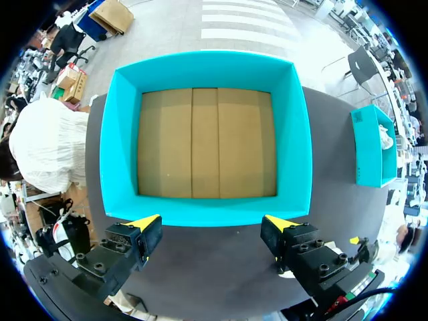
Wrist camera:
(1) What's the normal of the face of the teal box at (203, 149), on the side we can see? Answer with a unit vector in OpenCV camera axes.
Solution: (0.02, -0.01, -1.00)
